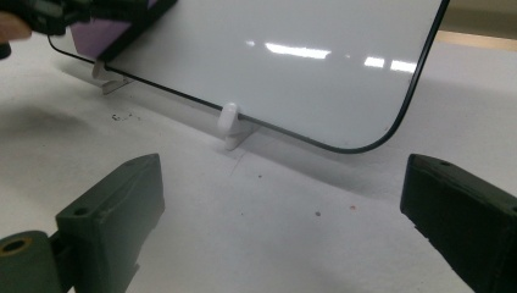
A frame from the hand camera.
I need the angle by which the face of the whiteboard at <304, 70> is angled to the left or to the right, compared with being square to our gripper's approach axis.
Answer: 28 deg left.
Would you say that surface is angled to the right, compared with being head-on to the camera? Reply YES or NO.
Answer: NO
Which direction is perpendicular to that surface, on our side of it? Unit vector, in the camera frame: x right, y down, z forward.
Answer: (-0.45, -0.02, -0.89)
